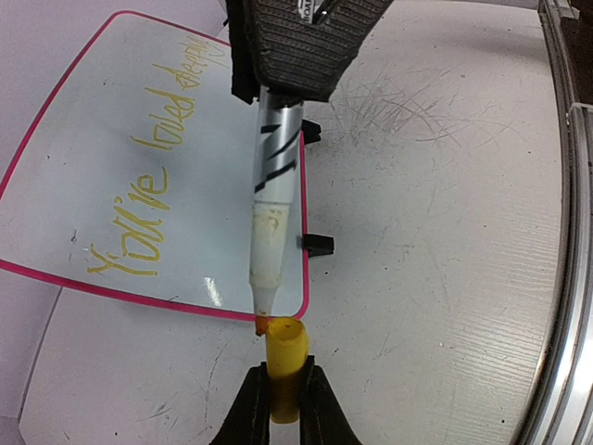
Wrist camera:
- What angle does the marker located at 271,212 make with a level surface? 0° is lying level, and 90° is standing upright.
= 37°
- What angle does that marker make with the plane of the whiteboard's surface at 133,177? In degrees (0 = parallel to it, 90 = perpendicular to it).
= 41°
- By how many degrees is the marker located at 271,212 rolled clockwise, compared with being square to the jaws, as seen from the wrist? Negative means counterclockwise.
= 7
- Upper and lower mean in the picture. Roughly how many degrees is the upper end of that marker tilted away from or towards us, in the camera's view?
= towards us by 18°
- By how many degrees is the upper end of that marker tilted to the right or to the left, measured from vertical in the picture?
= to the right by 6°
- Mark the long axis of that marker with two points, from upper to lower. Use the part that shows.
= 284,89 and 260,335
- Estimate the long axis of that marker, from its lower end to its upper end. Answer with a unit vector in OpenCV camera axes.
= [0.12, -0.95, -0.28]
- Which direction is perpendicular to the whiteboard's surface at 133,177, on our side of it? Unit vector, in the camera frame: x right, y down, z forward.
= [0.52, -0.40, -0.75]
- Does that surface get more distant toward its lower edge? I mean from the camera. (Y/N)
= N
